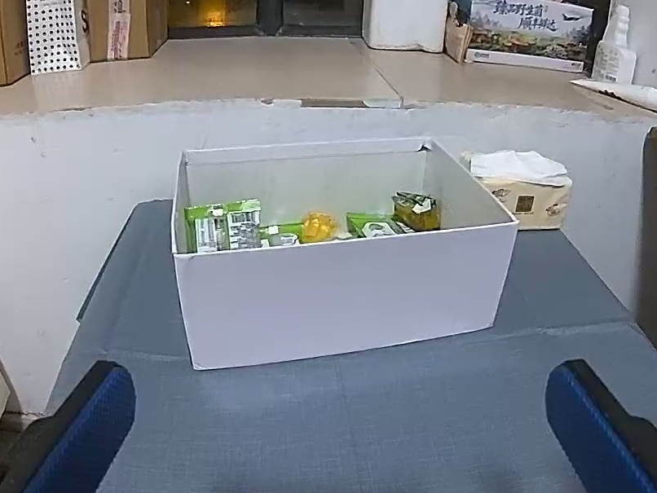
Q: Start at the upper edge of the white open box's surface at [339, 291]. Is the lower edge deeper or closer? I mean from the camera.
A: Deeper.
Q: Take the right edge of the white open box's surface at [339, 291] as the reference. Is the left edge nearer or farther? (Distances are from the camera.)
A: Nearer.
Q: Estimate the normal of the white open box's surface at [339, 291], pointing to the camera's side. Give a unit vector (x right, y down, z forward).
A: [0.23, 0.55, -0.81]
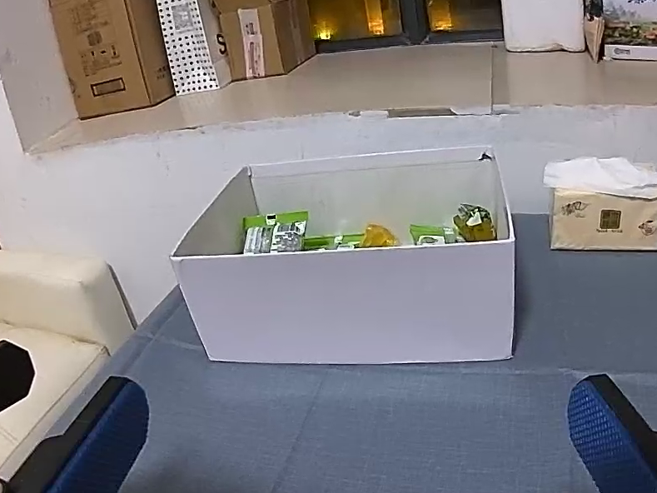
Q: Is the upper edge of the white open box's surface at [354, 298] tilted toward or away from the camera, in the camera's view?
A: Toward.
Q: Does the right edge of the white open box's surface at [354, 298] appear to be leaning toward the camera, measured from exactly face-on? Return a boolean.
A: True
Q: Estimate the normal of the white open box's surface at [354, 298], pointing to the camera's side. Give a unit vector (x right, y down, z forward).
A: [-0.18, 0.53, -0.83]
